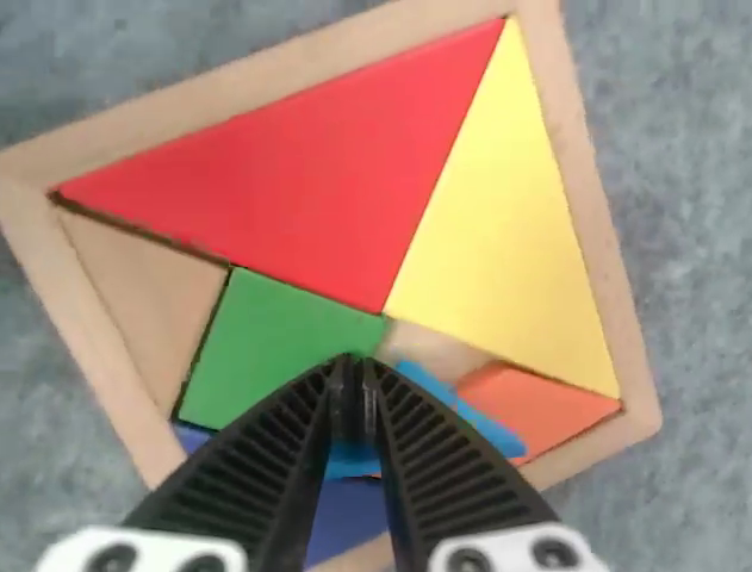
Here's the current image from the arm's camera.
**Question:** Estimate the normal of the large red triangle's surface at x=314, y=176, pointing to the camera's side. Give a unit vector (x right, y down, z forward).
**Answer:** [0.18, 0.21, -0.96]

